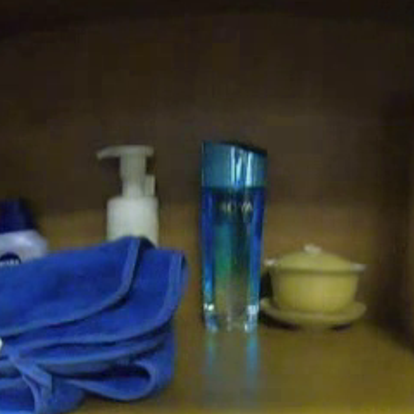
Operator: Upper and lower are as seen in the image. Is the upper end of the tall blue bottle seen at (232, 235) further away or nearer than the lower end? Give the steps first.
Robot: Ends: upper (232, 141); lower (233, 330)
Axis, lower to upper (right, down, forward): x=-0.03, y=-1.00, z=-0.09
Result: Nearer.
